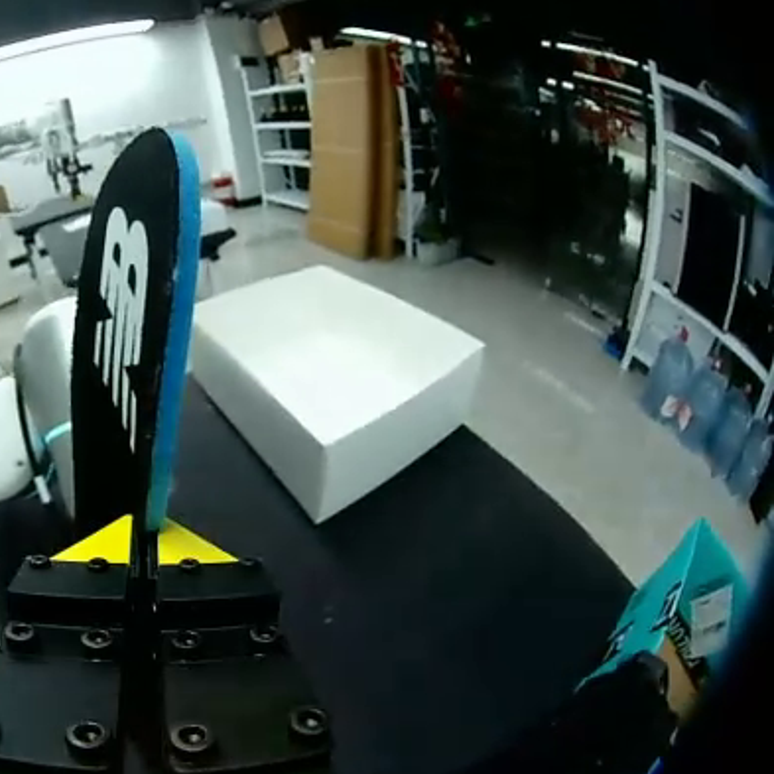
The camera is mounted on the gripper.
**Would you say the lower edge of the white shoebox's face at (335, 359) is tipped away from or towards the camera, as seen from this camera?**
Towards the camera.

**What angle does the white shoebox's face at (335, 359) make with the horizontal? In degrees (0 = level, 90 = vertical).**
1°.

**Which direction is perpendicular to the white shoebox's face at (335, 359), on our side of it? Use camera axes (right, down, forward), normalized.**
(0.12, -0.79, -0.60)

